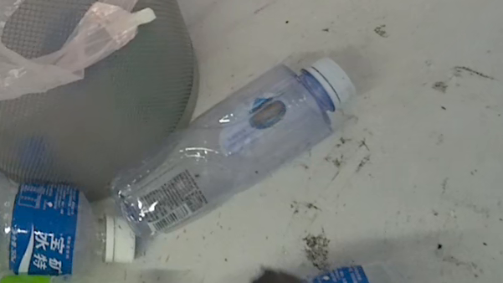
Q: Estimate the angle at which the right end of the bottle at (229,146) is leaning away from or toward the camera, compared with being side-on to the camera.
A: 8 degrees away
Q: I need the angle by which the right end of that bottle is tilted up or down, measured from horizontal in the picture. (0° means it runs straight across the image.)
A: 35 degrees up
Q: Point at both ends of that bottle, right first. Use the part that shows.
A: (341,68) and (125,218)
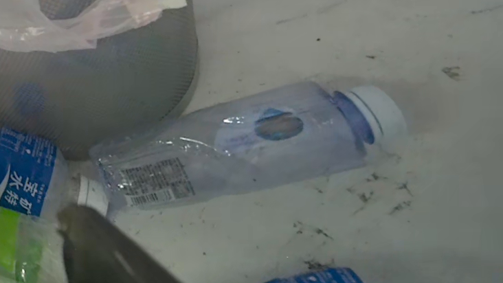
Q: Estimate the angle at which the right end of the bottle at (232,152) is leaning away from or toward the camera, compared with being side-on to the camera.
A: 10 degrees away
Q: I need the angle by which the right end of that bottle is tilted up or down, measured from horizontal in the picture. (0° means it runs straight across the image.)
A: 15 degrees up
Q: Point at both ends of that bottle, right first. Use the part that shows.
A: (398,108) and (103,186)
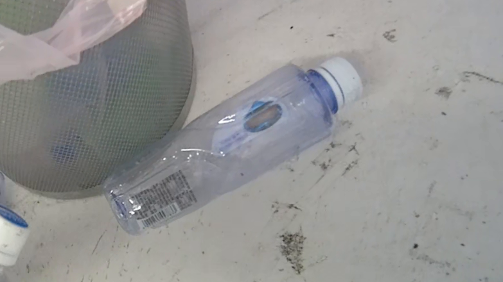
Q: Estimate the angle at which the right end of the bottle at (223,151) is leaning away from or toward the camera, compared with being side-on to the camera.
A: 12 degrees away
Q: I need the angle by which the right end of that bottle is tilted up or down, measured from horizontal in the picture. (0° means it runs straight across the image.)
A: 31 degrees up
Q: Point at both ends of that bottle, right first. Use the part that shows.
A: (356,70) and (115,217)
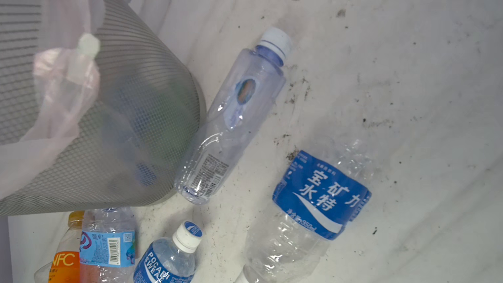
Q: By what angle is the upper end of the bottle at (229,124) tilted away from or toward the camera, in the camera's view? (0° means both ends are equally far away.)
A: 4 degrees away
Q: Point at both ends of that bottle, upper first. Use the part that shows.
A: (282,31) and (187,199)
